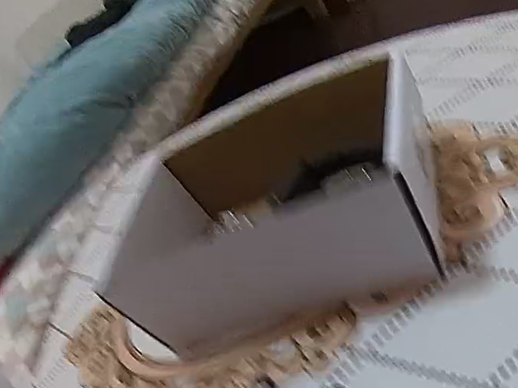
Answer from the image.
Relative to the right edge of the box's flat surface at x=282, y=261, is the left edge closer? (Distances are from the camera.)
no
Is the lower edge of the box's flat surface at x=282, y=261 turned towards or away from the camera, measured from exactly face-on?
away
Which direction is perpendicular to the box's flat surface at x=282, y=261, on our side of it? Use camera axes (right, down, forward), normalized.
x=-0.15, y=0.66, z=-0.74
